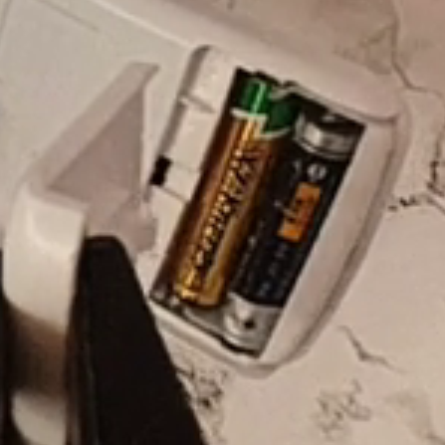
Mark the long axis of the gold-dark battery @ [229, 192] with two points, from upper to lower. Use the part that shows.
[273, 79] and [182, 303]
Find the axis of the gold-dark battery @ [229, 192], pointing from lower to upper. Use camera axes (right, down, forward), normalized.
x=0.33, y=-0.83, z=-0.44
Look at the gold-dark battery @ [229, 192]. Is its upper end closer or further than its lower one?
closer
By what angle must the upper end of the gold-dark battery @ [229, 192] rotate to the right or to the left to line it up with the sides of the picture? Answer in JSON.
{"turn": "left", "degrees": 22}
